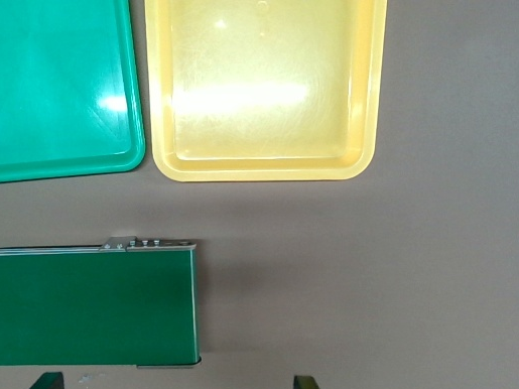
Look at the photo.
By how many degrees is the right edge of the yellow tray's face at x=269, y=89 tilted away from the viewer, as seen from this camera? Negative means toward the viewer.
7
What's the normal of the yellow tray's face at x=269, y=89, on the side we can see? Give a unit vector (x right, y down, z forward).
[0.09, 0.14, -0.99]
